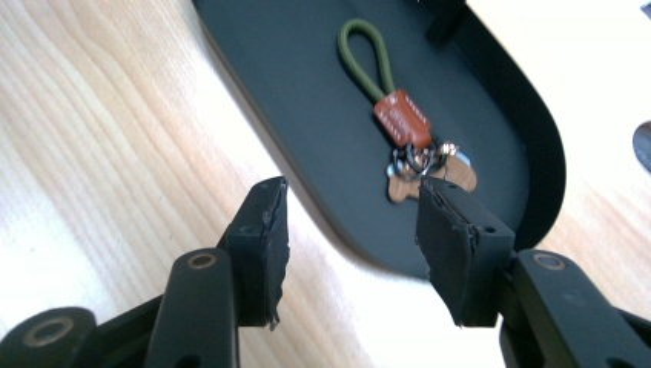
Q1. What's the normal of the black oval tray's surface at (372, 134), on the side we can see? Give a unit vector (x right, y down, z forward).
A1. [0.09, -0.23, -0.97]

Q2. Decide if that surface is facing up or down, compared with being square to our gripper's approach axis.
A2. Up

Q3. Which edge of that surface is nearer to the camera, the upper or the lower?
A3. Lower

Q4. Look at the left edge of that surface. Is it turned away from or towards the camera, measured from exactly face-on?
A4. Towards

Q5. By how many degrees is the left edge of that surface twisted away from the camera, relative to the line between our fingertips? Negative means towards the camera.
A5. -5

